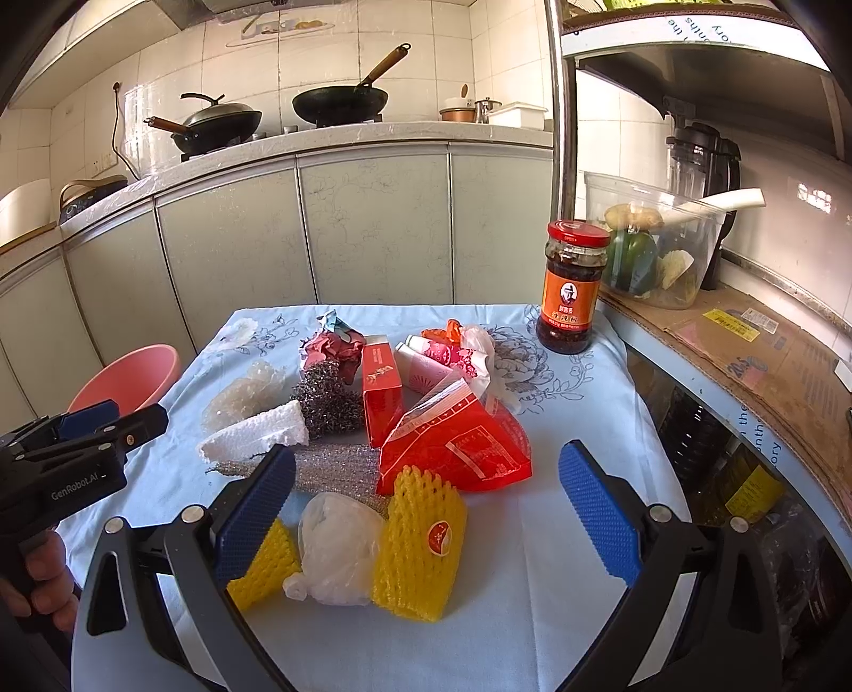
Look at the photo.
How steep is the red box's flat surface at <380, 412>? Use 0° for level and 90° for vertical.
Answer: 71 degrees
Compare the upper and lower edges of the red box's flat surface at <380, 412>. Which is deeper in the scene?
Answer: lower
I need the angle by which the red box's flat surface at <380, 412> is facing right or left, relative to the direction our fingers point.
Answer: right by 10 degrees
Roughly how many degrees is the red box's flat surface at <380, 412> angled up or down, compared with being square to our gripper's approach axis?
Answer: up by 1 degree
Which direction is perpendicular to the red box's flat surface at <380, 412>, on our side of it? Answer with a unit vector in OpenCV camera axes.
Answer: (0.17, 0.22, -0.96)
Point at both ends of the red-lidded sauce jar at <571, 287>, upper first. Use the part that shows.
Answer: <579, 221> and <560, 353>
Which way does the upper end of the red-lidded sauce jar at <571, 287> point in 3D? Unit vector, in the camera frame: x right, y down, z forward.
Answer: (-0.06, -0.83, -0.55)
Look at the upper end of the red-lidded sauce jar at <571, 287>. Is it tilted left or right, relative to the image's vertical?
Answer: right
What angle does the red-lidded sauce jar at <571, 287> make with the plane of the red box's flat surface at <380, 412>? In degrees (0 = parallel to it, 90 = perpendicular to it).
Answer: 20 degrees
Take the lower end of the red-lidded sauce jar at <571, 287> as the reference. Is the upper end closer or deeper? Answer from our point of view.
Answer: closer
